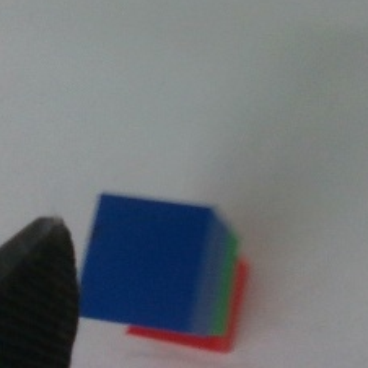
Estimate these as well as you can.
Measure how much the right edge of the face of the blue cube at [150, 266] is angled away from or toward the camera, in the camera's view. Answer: toward the camera by 12 deg
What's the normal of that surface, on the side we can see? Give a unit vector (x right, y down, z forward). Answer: [-0.17, -0.16, -0.97]
